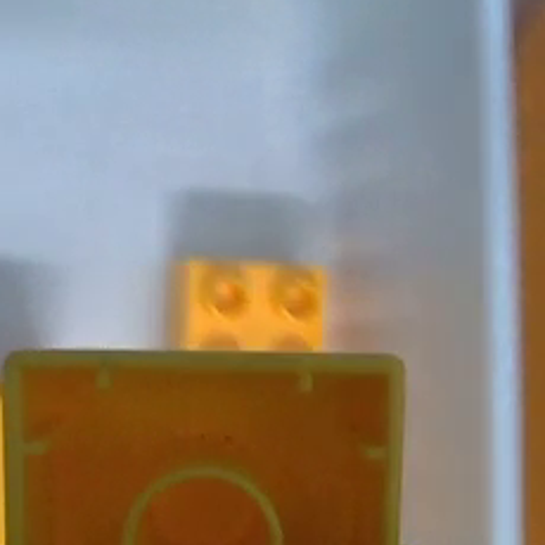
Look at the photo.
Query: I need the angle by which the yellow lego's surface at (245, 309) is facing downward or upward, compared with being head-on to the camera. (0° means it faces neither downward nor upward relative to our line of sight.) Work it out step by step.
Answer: Normal (right, down, forward): [0.26, -0.12, -0.96]
Result: 5 deg up
